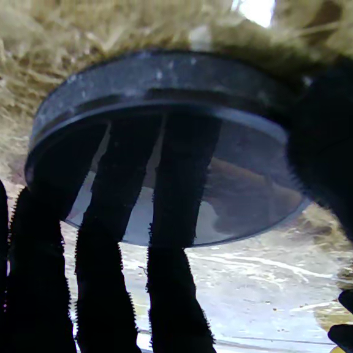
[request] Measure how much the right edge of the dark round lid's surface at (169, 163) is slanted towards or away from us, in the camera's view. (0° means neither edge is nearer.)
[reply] towards us by 3 degrees
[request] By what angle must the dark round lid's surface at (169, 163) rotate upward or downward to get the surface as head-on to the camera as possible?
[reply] turn it upward by 54 degrees
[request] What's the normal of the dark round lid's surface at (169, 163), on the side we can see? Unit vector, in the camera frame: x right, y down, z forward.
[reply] x=-0.03, y=0.83, z=-0.56
